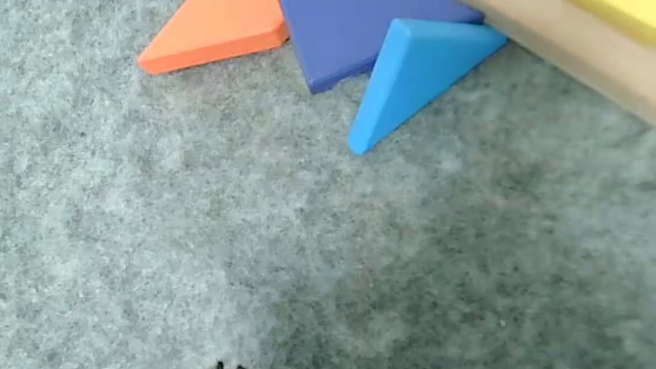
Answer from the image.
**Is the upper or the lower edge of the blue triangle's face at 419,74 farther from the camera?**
Lower

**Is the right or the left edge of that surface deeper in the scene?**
Right

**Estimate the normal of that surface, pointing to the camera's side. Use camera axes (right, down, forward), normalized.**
[0.49, 0.67, -0.55]

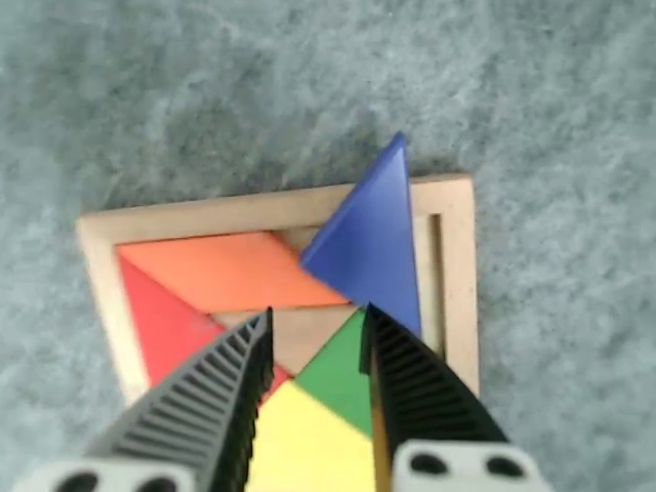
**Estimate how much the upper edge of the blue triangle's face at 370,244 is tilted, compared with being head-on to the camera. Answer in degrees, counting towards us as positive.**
23

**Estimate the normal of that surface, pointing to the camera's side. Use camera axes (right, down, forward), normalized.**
[-0.03, 0.39, -0.92]

